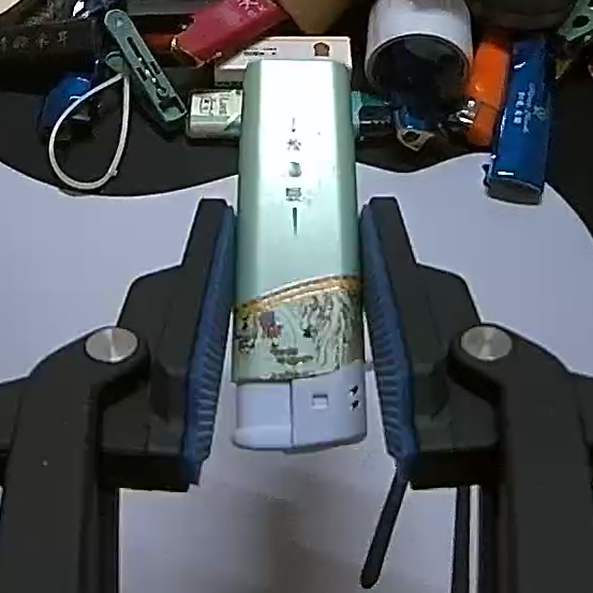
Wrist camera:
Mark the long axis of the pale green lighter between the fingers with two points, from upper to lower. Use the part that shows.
[294, 56] and [302, 452]

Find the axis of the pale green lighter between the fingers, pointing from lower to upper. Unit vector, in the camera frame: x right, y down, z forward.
x=-0.02, y=-0.95, z=0.32

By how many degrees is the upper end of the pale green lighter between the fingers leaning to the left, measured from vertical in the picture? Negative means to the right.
1

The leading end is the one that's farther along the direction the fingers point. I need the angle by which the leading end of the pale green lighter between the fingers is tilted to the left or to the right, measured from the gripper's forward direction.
Left by 1 degree

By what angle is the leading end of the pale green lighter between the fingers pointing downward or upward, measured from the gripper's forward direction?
Up by 35 degrees

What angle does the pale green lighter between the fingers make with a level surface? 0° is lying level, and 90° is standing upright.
1 degree

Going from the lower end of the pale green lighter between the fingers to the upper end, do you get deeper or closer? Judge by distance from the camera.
Deeper

